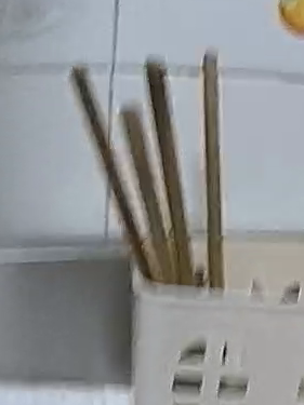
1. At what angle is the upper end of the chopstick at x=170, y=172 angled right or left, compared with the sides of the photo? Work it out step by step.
Ends: upper x=154, y=59; lower x=185, y=286
Result: 8 degrees left
